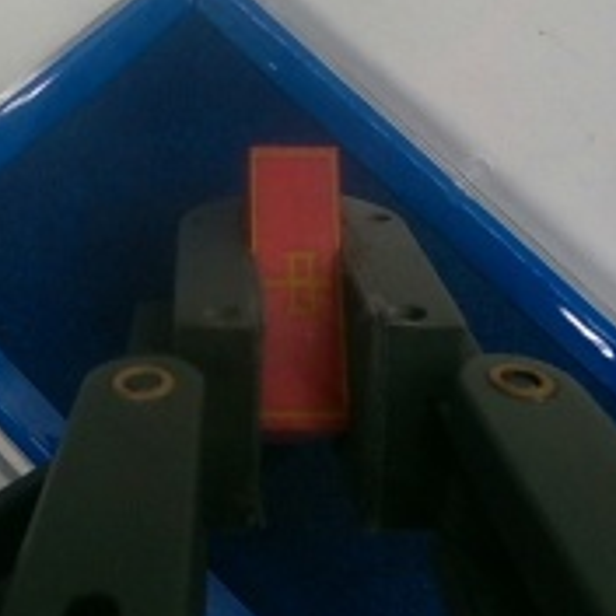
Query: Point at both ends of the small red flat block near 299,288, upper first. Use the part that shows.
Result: 289,146 and 309,434
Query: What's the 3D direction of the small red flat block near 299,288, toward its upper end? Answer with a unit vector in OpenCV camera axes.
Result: (-0.07, -0.98, 0.21)
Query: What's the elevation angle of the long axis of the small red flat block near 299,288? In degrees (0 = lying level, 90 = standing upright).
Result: 1°
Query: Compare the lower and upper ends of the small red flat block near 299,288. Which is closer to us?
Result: the lower end
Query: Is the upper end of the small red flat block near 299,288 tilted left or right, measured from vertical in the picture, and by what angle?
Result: 4° left
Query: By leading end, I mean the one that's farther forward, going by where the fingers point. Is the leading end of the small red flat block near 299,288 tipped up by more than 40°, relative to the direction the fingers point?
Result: yes
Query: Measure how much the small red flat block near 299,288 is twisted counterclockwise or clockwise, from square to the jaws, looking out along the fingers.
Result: 3° counterclockwise
